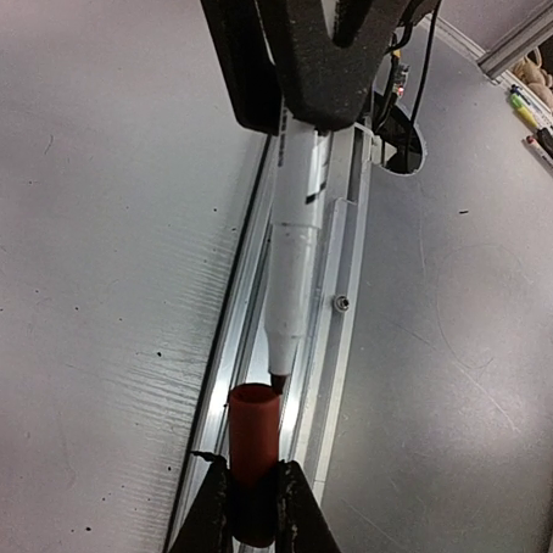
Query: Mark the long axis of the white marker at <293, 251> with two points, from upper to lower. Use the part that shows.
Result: <305, 111> and <279, 391>
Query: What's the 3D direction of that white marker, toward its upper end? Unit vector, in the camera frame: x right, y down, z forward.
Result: [0.09, -0.98, -0.17]
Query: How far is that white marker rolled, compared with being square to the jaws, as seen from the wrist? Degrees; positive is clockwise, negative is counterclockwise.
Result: 5
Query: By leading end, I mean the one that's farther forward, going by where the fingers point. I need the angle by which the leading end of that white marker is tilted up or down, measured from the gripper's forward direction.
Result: 73 deg up
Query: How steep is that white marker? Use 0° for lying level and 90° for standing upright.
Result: 27 deg
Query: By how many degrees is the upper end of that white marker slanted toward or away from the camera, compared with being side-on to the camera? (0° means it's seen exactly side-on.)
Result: 7 deg toward
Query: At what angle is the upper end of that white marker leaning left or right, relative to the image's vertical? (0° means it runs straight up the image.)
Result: 5 deg right
